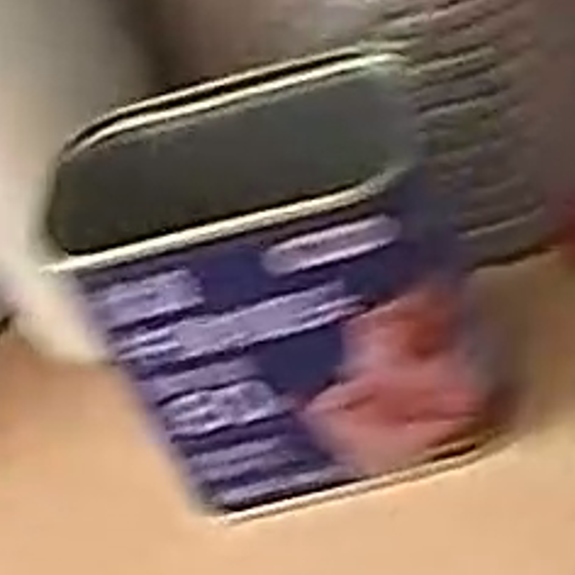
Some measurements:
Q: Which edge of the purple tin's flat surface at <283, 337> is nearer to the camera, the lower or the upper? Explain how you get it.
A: Normal (right, down, forward): [-0.04, 0.68, -0.73]
Result: upper
